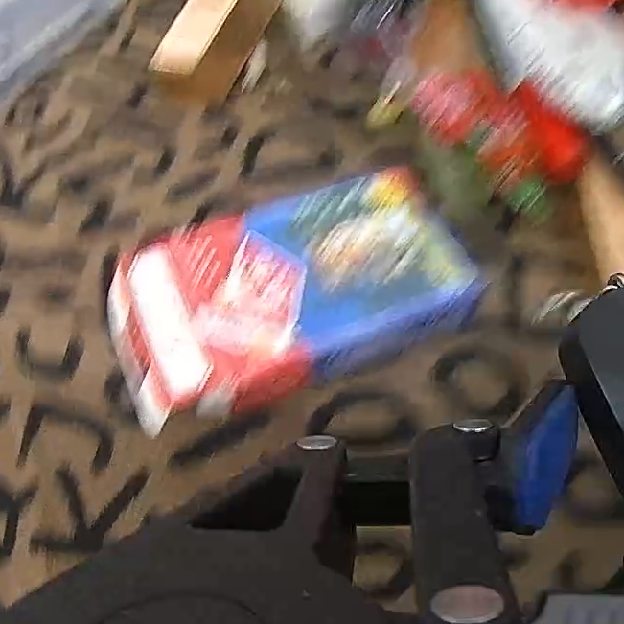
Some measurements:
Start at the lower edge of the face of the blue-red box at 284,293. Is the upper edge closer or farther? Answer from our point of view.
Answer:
Farther.
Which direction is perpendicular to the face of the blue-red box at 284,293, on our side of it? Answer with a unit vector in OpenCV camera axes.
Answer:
[0.00, -0.60, -0.80]
